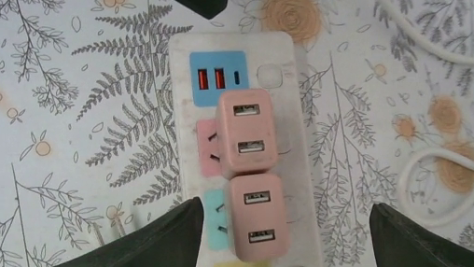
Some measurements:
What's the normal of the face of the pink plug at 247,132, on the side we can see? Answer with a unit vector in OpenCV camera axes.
x=0.10, y=-0.21, z=-0.97
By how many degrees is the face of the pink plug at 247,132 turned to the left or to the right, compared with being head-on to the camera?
right by 7°
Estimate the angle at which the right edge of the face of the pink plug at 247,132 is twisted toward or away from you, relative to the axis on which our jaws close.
away by 14°
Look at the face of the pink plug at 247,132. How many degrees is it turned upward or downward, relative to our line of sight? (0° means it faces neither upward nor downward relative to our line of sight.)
up by 12°
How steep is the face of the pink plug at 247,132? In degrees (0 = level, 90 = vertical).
1°
